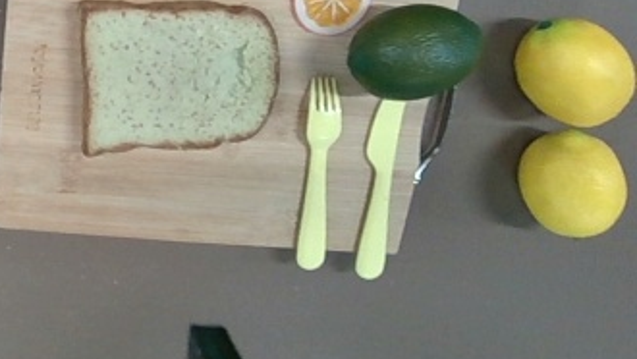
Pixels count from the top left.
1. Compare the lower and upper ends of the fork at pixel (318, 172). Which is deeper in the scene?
Lower.
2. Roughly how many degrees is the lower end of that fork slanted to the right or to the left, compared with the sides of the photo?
Left by 6°.
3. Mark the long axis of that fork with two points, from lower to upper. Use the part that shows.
(307, 269) and (327, 77)
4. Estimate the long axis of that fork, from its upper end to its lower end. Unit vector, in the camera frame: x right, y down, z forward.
[-0.11, 0.90, 0.42]
